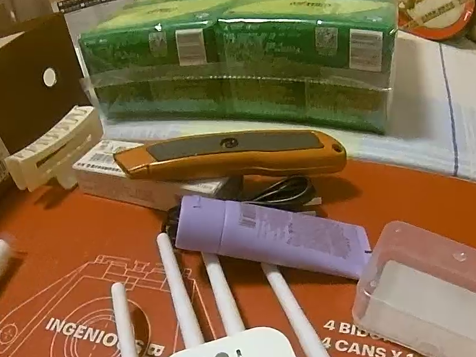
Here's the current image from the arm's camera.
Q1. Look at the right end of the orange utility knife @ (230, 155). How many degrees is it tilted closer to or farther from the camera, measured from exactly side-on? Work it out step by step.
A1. Ends: right (345, 152); left (115, 166)
Axis, left to right (right, down, forward): [1.00, -0.06, 0.01]
Result: 0°

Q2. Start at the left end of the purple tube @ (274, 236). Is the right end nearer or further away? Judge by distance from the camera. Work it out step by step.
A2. Ends: right (370, 255); left (178, 221)
Axis, left to right (right, down, forward): [0.96, 0.19, 0.20]
Result: further away

